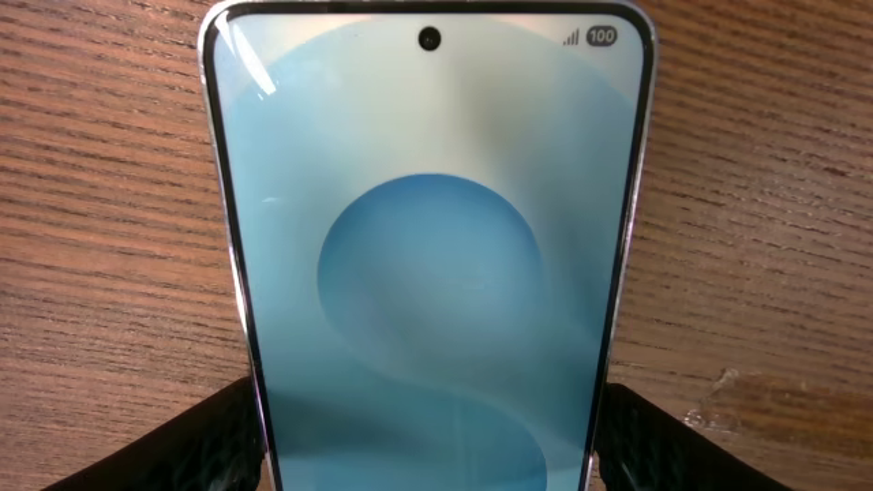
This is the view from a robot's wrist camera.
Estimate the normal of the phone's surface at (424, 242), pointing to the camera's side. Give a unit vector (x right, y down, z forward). x=0.03, y=0.33, z=-0.95
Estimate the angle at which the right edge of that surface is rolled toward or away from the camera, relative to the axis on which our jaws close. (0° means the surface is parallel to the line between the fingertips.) 2 degrees away from the camera
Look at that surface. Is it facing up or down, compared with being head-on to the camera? down
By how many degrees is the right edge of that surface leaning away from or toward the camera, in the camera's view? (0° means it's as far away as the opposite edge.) 0 degrees
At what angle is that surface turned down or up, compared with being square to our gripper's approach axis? 7 degrees up
